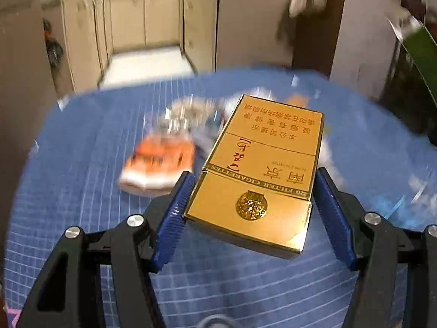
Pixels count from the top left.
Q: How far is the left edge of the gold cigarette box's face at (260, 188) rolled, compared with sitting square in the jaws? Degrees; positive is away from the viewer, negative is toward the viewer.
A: -1
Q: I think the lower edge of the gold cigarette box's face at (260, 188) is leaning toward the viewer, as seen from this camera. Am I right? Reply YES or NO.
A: YES
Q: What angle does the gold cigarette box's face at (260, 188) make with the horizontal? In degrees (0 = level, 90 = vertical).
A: 13 deg
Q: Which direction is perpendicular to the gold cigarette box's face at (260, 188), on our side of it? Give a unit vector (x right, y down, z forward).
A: (-0.09, -0.55, -0.83)
